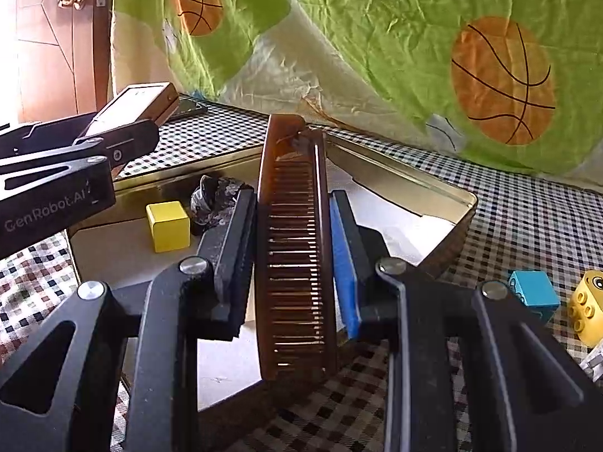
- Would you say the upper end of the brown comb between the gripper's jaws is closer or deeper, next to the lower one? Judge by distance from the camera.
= deeper
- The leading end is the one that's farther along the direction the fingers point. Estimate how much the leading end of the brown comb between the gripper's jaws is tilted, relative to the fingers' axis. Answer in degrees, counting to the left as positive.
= 2
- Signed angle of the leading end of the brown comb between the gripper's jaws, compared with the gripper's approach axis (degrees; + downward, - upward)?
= -37
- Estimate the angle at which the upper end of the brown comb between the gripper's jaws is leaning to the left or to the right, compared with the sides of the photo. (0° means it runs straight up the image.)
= 2° left
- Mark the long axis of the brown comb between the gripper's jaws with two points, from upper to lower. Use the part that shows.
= [288, 113] and [300, 404]
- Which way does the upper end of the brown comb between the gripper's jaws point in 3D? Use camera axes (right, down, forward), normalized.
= x=-0.05, y=-0.94, z=0.33
